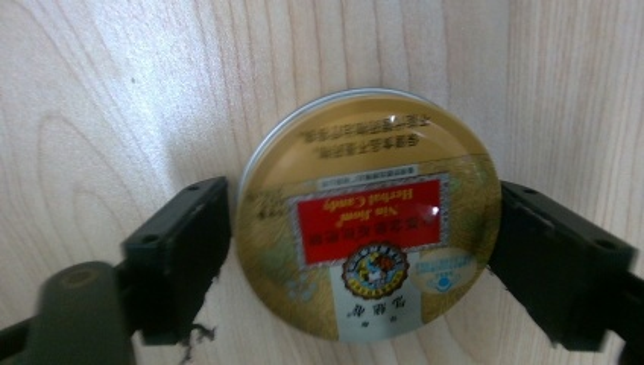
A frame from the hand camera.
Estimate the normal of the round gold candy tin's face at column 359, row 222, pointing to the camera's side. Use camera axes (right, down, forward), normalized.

(0.11, 0.33, -0.94)

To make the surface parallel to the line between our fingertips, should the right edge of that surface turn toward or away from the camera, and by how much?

turn it 6 deg toward the camera

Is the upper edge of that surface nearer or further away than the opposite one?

nearer

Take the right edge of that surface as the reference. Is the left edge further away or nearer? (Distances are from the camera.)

nearer

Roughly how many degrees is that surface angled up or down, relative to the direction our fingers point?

1 deg down

